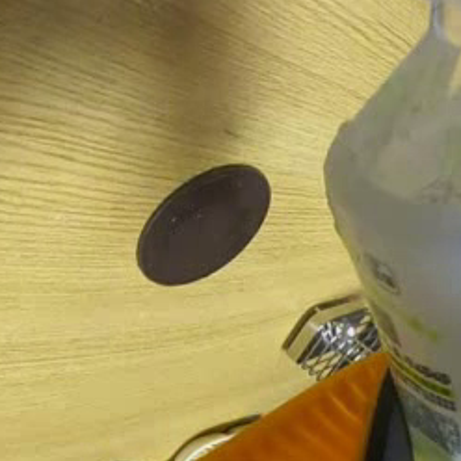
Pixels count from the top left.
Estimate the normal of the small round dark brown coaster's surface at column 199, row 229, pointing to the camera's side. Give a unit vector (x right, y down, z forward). (0.65, 0.63, -0.43)
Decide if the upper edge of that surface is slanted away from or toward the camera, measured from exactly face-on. Toward
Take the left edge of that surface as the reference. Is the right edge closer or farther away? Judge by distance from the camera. Farther away
